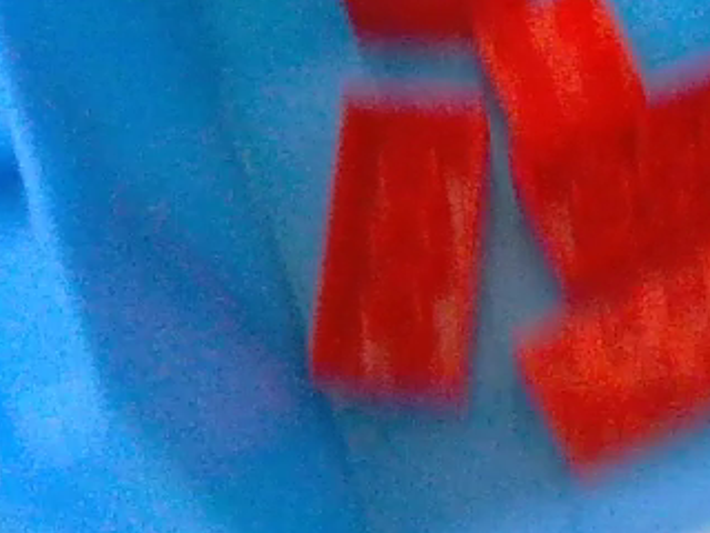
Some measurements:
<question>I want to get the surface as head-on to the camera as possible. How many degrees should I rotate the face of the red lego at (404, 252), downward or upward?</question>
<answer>Turn it down by 20 degrees.</answer>
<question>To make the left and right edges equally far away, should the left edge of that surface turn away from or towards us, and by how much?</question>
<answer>Turn it towards us by 7 degrees.</answer>
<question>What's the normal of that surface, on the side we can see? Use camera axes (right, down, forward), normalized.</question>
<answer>[-0.17, -0.33, -0.93]</answer>
